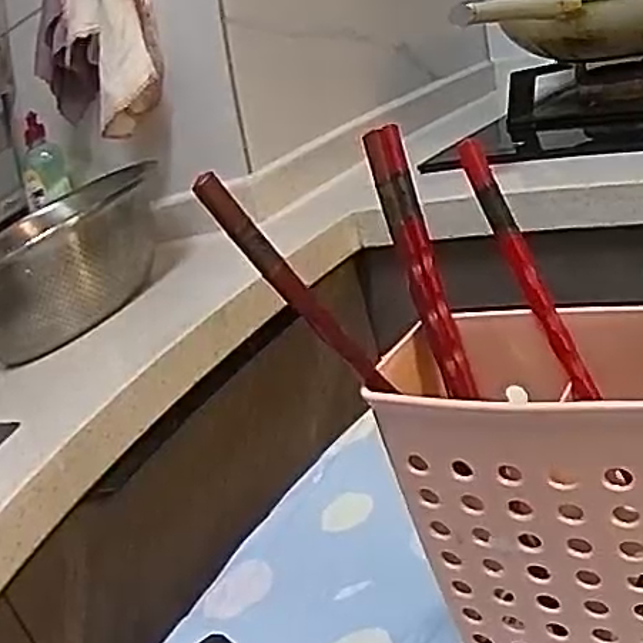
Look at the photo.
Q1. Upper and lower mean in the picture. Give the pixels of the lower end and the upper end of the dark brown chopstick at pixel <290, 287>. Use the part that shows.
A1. <389, 395> and <198, 176>

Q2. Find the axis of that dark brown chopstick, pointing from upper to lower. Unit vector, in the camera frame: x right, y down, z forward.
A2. (0.66, 0.67, 0.36)

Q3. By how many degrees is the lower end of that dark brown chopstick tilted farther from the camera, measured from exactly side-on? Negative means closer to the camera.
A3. 18

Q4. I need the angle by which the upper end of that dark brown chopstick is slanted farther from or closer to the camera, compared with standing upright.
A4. 3 degrees closer

